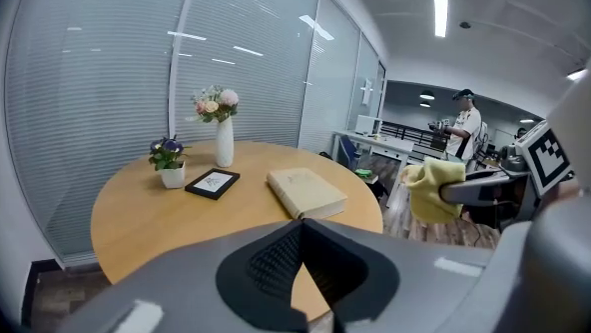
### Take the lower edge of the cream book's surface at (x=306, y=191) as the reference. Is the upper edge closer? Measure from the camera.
No.

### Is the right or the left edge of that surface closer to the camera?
Left.

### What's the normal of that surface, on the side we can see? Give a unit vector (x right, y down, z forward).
[0.10, -0.92, -0.38]

